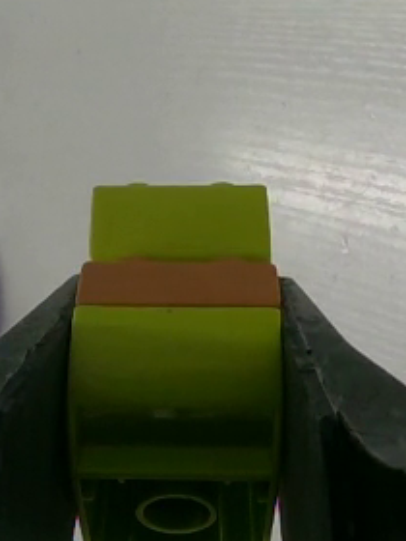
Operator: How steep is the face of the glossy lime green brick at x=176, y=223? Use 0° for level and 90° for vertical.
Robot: 53 degrees
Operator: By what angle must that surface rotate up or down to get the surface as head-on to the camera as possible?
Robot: turn it 24 degrees down
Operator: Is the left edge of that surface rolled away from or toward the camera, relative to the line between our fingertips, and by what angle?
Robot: 1 degree toward the camera
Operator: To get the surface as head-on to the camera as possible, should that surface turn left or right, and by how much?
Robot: turn it 2 degrees right
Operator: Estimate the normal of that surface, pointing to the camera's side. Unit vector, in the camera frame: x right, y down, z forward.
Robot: (0.01, -0.35, -0.93)
